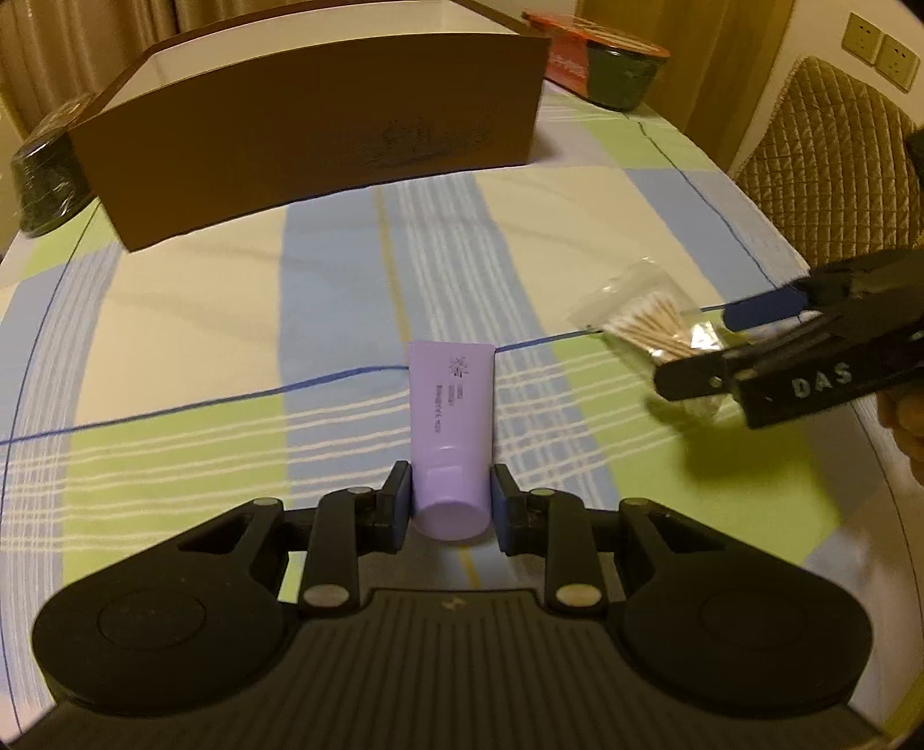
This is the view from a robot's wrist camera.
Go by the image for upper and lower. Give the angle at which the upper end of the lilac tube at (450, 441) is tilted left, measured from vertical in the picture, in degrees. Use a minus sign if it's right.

0

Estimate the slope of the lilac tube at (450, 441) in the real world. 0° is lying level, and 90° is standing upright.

15 deg

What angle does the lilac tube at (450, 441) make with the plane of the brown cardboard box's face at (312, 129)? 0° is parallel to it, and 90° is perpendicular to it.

65 deg

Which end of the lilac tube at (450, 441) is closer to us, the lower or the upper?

the lower end

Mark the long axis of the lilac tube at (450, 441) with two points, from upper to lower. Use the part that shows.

(451, 342) and (450, 540)

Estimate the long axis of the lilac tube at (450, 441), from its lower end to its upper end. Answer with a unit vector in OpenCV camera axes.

x=-0.01, y=-0.69, z=0.72

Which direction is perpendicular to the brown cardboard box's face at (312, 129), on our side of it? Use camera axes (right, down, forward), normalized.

x=0.34, y=0.82, z=-0.46

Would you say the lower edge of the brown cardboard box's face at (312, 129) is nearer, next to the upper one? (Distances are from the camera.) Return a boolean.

false

